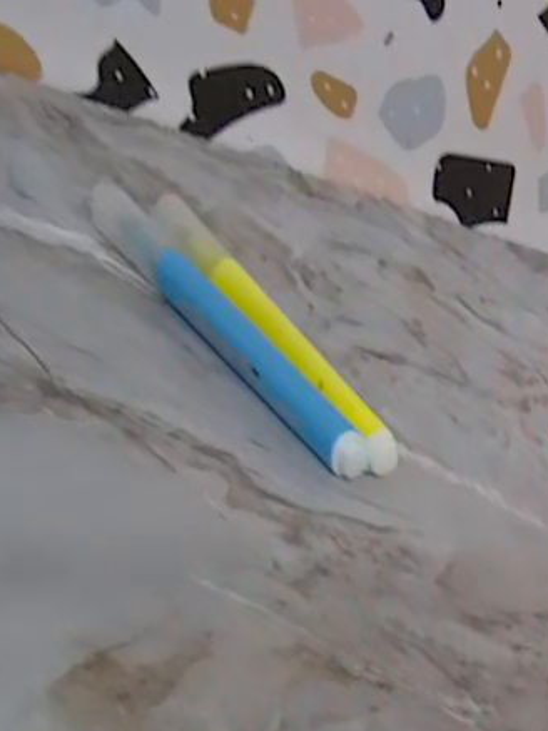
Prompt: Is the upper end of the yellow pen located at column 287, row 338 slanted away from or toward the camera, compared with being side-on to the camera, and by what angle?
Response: 43° away from the camera

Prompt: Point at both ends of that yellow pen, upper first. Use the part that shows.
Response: column 157, row 200 and column 400, row 458

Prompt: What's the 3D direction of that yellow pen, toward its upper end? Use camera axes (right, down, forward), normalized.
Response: x=-0.54, y=-0.50, z=0.67

